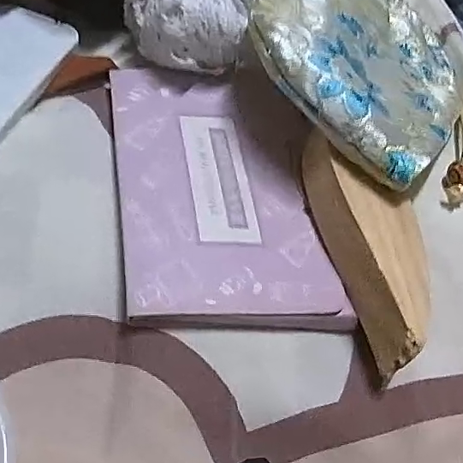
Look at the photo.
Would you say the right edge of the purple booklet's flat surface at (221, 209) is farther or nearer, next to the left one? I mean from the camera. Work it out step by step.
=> Normal (right, down, forward): (0.22, -0.55, -0.81)
Result: farther
